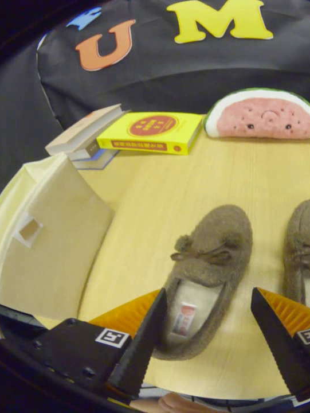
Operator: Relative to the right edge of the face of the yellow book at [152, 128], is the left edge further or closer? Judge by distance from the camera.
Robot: further
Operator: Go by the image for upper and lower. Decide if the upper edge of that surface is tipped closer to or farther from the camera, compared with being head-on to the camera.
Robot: farther
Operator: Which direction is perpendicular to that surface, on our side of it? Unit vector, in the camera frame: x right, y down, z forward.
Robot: x=-0.20, y=-0.53, z=-0.82
